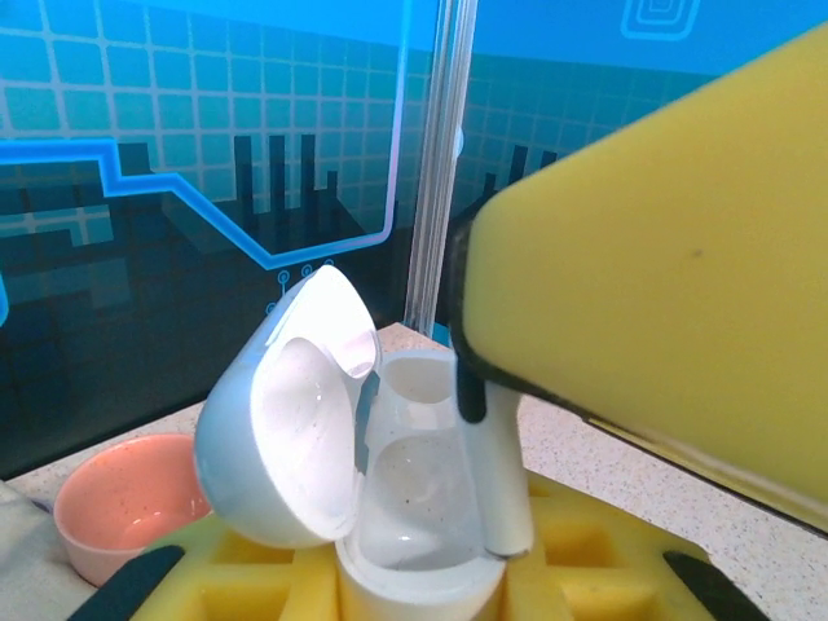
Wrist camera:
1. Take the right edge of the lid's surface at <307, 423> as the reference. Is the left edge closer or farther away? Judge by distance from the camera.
Closer
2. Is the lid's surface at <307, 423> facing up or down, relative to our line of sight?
Up
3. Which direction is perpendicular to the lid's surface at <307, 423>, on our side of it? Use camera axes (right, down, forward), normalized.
(0.88, -0.45, -0.17)
